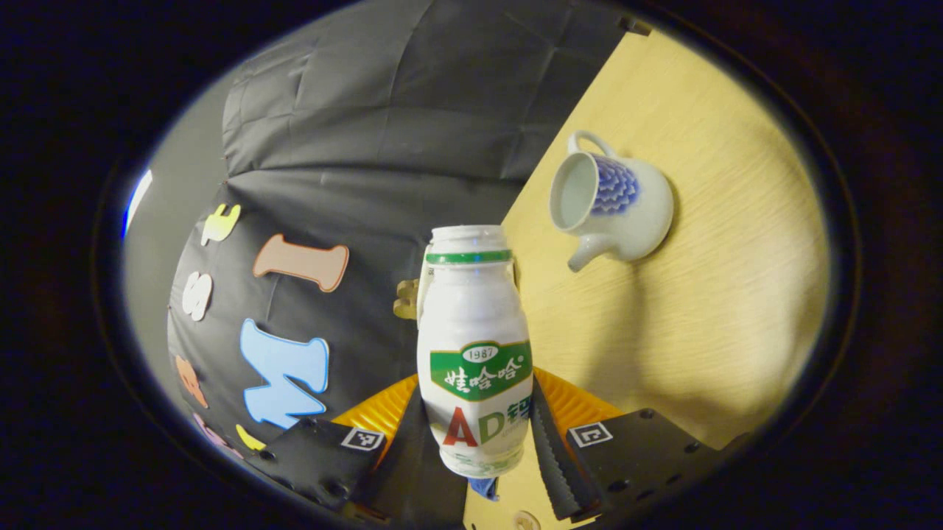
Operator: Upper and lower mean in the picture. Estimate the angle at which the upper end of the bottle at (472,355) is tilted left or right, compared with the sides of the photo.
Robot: left by 6 degrees
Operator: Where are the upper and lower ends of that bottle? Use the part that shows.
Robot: (459,225) and (487,478)
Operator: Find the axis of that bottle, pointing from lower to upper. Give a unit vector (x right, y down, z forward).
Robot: x=-0.08, y=-0.99, z=0.09
